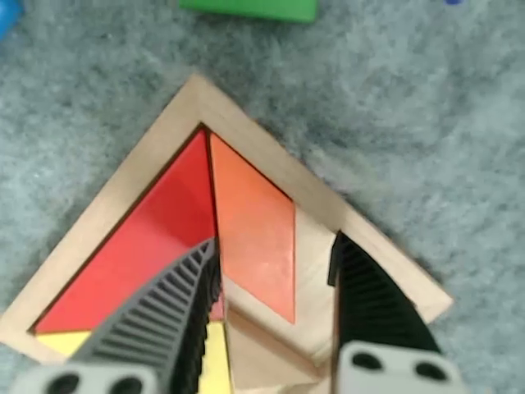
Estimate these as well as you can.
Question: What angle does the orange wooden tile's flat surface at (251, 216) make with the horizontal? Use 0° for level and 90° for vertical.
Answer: 7 degrees

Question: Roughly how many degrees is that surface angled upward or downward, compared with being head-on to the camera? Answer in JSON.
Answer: {"direction": "down", "degrees": 25}

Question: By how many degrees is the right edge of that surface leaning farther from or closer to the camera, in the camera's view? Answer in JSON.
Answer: {"direction": "farther", "degrees": 7}

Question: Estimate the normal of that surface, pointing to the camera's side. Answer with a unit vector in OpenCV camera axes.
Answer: x=0.14, y=0.37, z=-0.92

